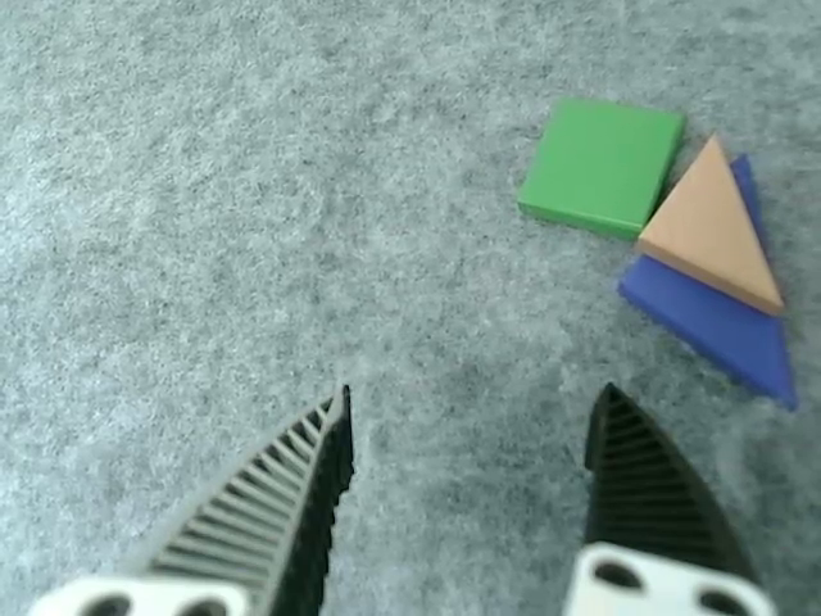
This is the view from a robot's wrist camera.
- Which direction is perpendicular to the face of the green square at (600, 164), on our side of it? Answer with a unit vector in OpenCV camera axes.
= x=-0.28, y=-0.30, z=-0.91
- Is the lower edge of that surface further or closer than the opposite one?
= closer
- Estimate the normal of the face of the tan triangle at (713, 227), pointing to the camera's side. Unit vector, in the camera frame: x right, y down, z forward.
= x=-0.28, y=-0.33, z=-0.90
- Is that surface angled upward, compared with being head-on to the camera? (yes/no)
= yes
